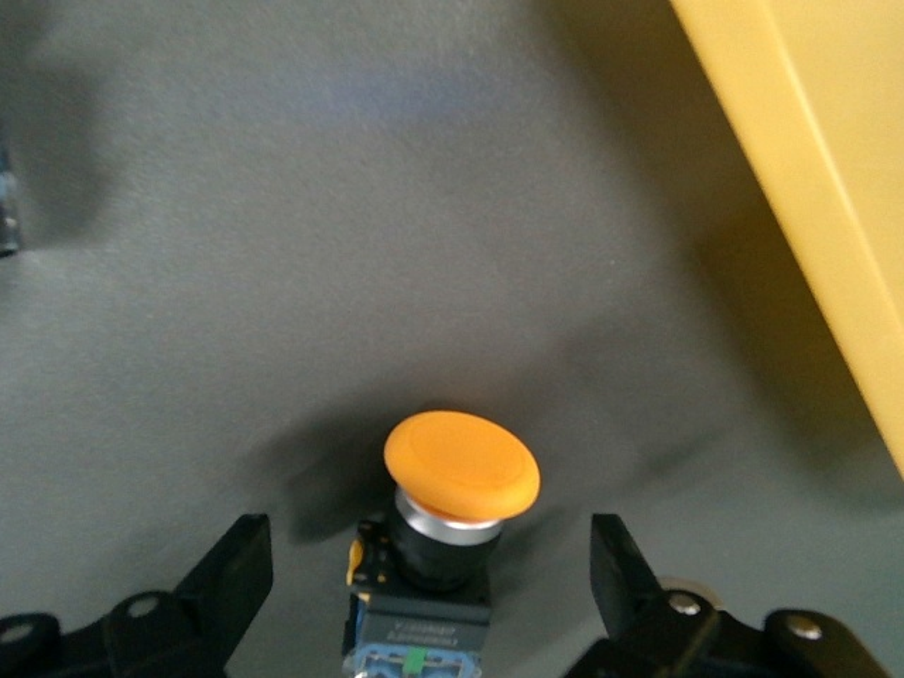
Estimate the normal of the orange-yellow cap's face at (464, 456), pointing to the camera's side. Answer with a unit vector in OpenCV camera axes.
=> [0.12, -0.80, -0.58]
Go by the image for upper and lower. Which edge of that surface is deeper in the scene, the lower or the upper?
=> The upper edge.
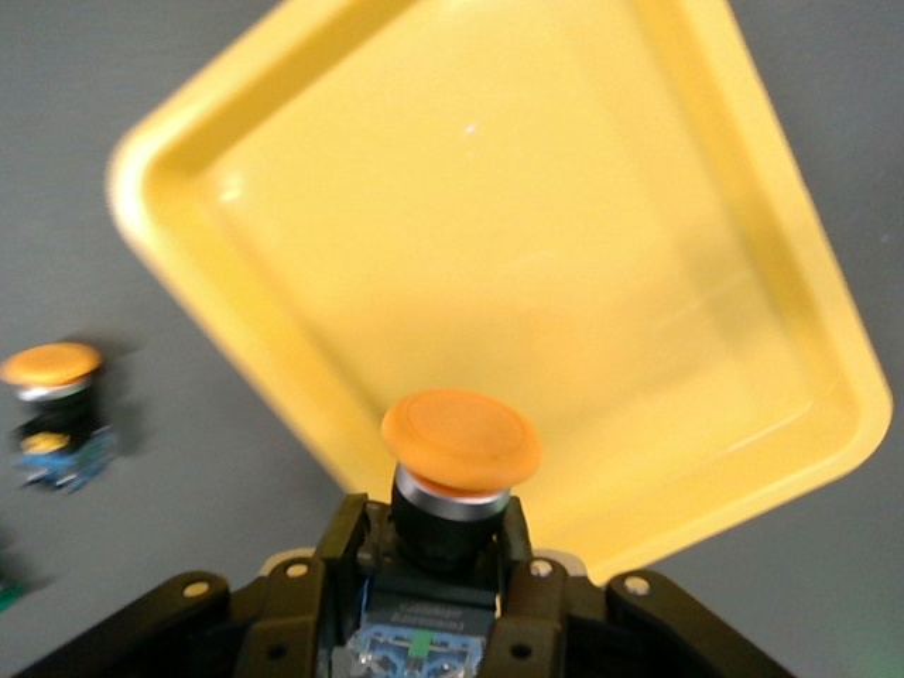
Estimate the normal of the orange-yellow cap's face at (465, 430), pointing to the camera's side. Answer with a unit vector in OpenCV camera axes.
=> [0.15, -0.88, -0.44]
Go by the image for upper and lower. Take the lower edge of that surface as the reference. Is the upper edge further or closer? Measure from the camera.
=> Further.
